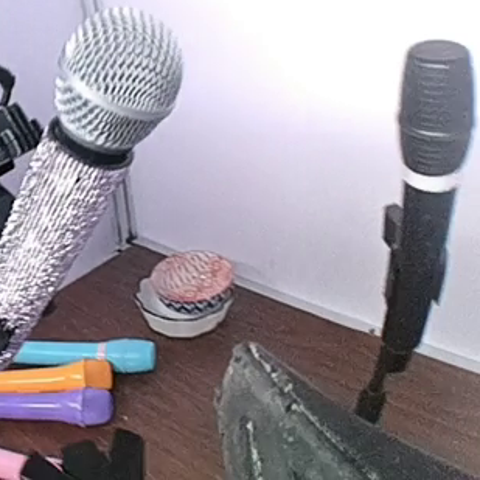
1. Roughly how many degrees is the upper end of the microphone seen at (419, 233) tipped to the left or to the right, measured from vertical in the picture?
right by 8°
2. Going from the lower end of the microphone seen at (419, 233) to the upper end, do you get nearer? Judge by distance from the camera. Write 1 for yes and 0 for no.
1
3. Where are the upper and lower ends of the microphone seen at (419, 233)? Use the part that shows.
(429, 40) and (375, 421)
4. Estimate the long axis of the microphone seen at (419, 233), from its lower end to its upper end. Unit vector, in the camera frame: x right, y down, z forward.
[-0.09, -0.76, -0.64]
